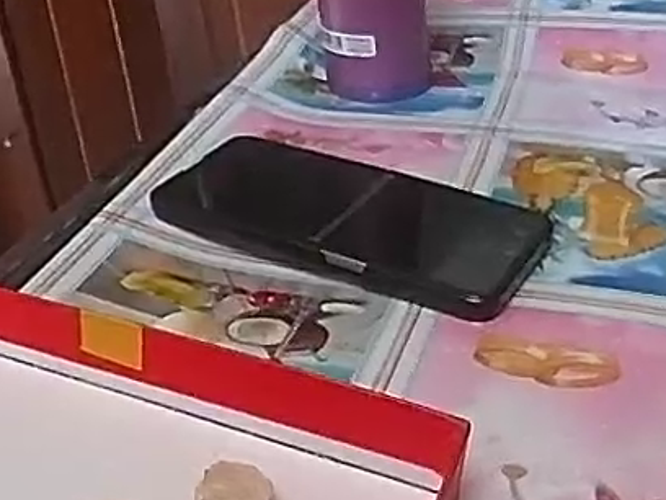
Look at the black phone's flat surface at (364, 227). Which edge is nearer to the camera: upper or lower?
lower

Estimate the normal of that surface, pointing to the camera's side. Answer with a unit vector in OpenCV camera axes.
x=-0.02, y=-0.84, z=-0.53

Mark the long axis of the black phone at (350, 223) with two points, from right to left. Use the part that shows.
(540, 282) and (157, 168)

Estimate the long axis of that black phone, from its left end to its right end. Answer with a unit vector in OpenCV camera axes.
x=0.86, y=0.26, z=-0.45

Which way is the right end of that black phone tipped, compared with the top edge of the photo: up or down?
down

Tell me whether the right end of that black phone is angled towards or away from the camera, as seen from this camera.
towards

